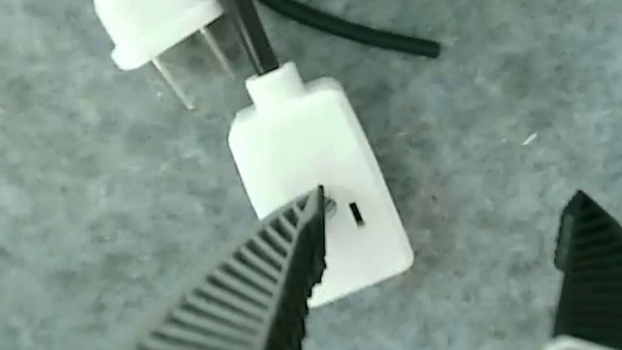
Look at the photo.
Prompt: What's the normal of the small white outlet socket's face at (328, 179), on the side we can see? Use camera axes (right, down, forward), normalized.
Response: [-0.02, 0.31, -0.95]

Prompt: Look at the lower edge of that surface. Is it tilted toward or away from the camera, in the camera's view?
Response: Away.

